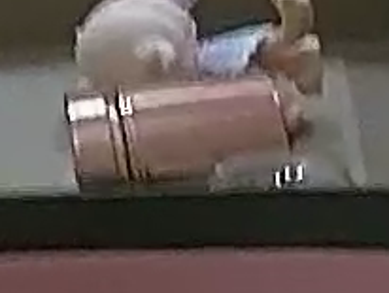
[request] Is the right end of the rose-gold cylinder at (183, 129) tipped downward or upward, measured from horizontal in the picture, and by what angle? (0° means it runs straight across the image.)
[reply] Up by 10 degrees
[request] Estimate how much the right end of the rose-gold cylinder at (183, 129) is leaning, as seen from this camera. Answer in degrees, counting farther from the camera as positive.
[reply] 6
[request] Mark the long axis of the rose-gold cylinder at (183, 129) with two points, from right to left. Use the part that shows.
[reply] (295, 111) and (70, 149)
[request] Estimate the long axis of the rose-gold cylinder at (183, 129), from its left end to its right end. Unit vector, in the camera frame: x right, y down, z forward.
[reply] [0.98, -0.18, 0.12]
